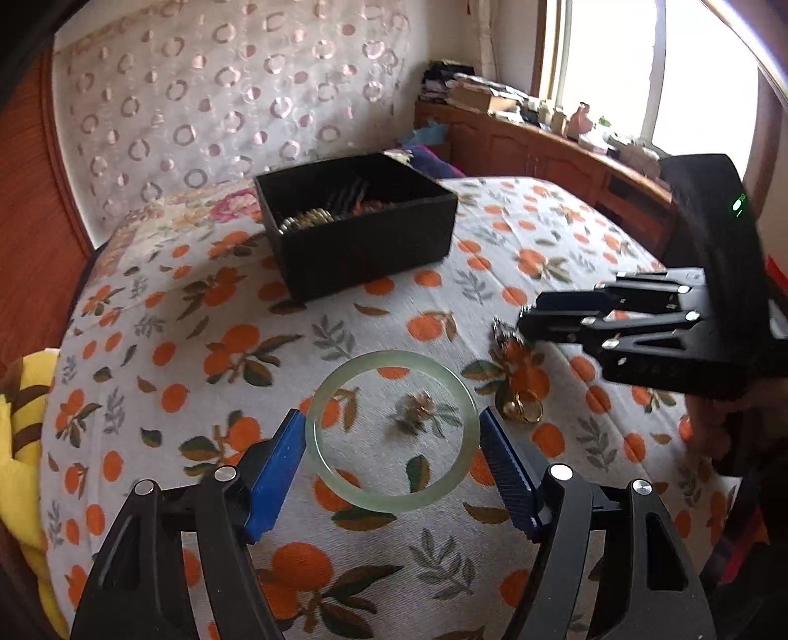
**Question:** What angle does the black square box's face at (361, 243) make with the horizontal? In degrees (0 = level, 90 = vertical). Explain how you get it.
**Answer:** Normal (right, down, forward): [0.47, 0.67, -0.57]
Up: [0.03, -0.68, -0.73]
Result: 89°

